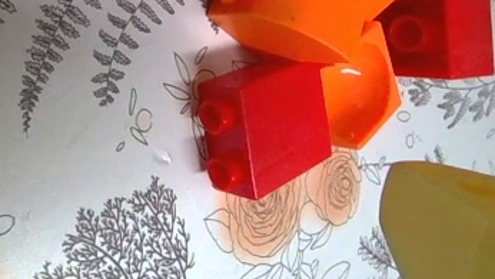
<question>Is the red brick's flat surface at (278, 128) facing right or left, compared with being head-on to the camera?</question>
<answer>right</answer>
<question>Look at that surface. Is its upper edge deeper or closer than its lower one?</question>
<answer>closer</answer>
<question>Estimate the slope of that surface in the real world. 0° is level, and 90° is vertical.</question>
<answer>2 degrees</answer>
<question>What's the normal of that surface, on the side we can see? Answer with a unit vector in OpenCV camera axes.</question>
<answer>(0.76, 0.11, -0.65)</answer>
